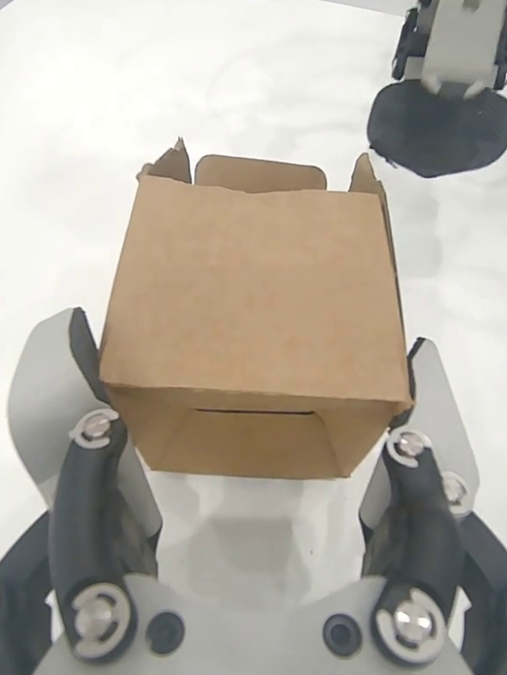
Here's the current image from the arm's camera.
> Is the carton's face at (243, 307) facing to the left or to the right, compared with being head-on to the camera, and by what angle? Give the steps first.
Normal (right, down, forward): [0.04, -0.56, -0.83]
Result: 2 degrees right.
